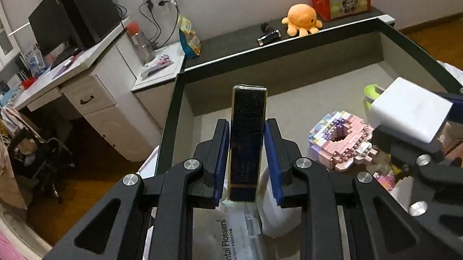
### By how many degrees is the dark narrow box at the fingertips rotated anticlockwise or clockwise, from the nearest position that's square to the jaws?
3 degrees clockwise.

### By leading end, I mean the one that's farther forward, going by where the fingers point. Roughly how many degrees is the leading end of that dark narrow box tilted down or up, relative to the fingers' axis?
75 degrees up.

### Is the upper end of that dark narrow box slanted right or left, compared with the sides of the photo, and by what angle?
4 degrees right.

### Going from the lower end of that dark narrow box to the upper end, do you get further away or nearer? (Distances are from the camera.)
Nearer.

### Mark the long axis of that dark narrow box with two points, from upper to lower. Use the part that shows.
column 250, row 85 and column 242, row 201

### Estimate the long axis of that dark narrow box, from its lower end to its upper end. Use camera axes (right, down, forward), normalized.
x=0.05, y=-0.96, z=-0.29

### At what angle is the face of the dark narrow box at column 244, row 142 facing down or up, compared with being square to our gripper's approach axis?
15 degrees up.

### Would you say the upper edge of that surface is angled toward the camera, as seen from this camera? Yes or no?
Yes.

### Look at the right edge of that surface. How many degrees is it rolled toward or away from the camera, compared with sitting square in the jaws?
1 degree away from the camera.

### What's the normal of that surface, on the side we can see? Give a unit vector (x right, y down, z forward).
x=-0.02, y=0.29, z=-0.96

